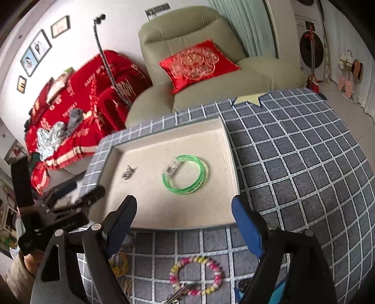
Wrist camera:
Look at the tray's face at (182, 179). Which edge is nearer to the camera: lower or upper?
lower
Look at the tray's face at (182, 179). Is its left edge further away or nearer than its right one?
further away
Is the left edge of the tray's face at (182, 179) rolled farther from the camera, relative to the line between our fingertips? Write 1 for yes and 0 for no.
1
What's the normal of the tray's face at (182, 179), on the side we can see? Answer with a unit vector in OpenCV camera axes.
[-0.31, -0.63, -0.71]
